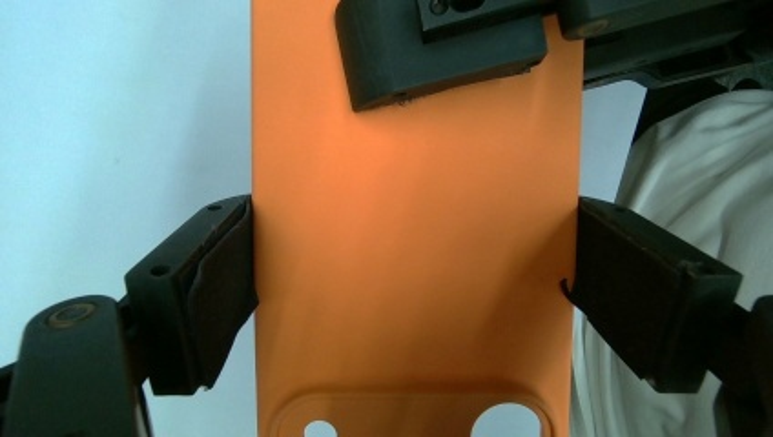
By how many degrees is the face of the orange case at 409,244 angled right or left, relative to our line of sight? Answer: Right by 5 deg.
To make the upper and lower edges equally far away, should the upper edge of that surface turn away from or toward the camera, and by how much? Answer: Turn it away from the camera by 8 deg.
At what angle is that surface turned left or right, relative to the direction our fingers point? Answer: Right by 2 deg.
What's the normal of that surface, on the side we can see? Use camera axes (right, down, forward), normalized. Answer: (0.03, 0.07, -1.00)
